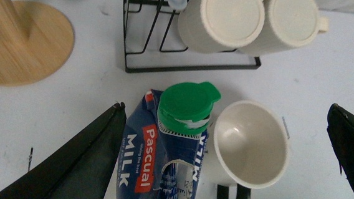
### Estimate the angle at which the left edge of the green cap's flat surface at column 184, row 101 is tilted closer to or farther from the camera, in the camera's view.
closer by 2°

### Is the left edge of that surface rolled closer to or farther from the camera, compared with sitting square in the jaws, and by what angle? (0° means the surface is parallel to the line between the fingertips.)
closer by 3°

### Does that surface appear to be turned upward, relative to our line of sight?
yes

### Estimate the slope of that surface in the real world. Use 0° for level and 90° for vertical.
24°

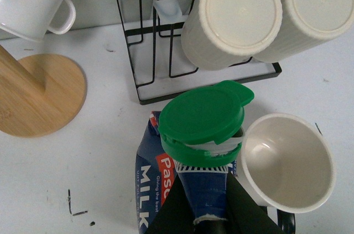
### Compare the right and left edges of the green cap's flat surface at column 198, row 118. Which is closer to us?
right

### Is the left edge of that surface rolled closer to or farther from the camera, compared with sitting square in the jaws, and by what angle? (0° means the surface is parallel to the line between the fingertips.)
farther by 18°

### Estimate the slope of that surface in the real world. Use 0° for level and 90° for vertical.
33°

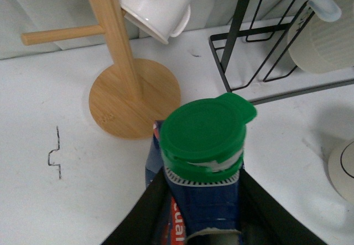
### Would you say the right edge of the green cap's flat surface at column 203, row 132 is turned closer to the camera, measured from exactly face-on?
yes

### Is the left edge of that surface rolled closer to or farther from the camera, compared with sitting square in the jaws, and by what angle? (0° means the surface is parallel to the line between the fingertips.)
farther by 17°

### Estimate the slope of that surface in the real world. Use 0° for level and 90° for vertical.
23°

